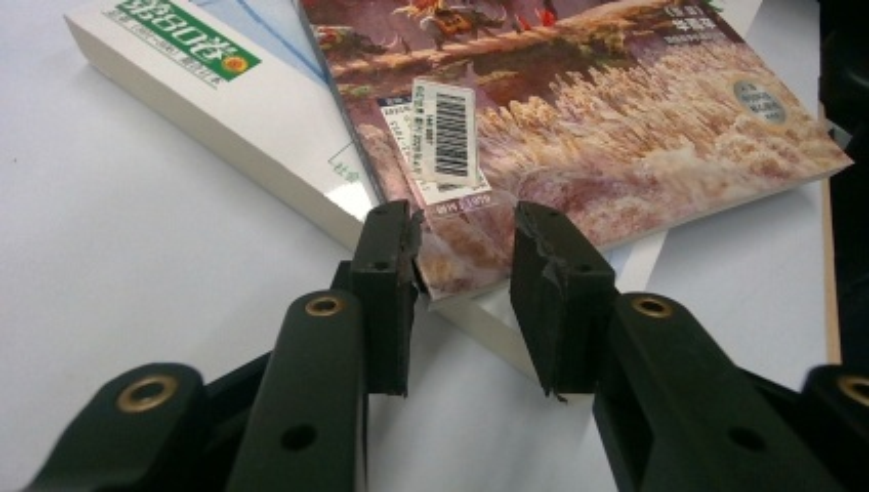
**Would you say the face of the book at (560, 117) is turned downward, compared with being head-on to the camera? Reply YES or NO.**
NO

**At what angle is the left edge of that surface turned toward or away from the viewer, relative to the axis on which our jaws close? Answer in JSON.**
{"direction": "toward", "degrees": 11}

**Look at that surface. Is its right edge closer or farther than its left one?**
farther

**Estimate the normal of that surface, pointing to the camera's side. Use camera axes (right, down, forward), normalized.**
x=0.20, y=-0.48, z=-0.86

